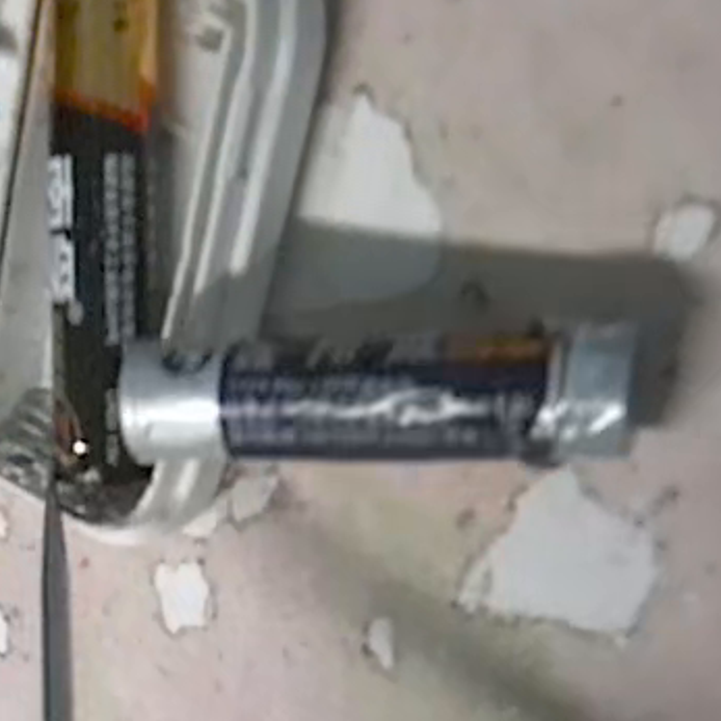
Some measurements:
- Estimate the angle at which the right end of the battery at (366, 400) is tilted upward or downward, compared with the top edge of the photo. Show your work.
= Ends: right (635, 389); left (118, 411)
Result: 2° up
